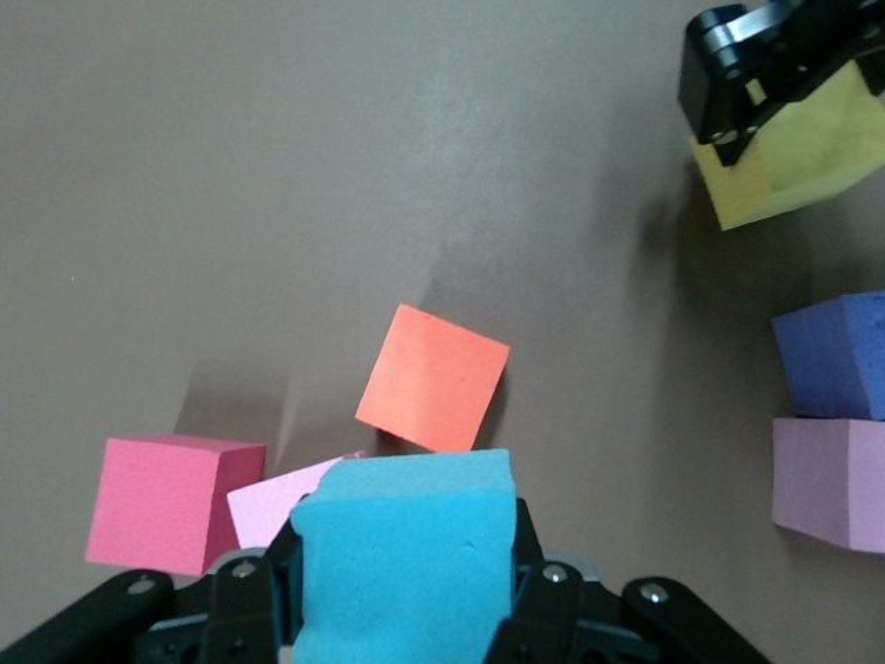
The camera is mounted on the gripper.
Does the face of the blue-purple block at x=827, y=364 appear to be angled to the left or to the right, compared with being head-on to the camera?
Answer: left
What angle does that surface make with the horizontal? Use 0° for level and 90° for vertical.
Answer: 86 degrees
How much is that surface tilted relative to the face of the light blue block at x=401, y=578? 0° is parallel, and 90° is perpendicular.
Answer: 85 degrees
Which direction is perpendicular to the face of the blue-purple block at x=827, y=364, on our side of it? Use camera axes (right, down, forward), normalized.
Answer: [-0.99, 0.12, -0.04]
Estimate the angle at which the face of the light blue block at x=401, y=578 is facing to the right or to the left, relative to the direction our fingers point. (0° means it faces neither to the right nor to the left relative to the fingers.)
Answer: left by 2 degrees
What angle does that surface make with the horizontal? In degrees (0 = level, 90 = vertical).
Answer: 5 degrees
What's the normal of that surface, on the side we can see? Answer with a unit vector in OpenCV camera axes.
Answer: [-0.05, -0.05, -1.00]
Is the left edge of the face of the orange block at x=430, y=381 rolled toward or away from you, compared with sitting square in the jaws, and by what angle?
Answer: away by 3 degrees
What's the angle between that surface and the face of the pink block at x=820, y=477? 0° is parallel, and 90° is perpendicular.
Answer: 85 degrees
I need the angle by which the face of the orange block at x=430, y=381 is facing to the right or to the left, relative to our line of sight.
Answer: left by 5 degrees
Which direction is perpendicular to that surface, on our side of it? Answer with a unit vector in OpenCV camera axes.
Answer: [-0.06, -0.12, -0.99]
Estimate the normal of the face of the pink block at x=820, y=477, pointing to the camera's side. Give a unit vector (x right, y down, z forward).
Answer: [-1.00, -0.09, -0.01]
